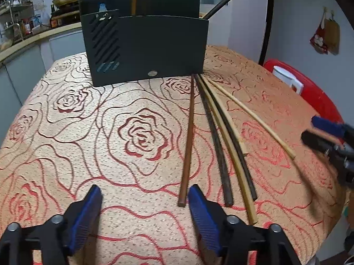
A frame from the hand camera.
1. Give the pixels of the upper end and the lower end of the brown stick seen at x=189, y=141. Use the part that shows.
x=192, y=75 and x=181, y=206
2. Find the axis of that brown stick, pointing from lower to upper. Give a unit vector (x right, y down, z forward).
[0.11, -0.66, 0.74]
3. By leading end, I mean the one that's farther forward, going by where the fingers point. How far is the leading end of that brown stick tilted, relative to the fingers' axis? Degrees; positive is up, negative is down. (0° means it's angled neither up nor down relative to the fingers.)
33
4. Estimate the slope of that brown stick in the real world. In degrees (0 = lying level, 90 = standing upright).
0°
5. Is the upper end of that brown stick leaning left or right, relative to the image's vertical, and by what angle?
5° right
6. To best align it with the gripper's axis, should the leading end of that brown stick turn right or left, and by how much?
turn it 18° left
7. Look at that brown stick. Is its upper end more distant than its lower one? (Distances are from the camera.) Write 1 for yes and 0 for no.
1
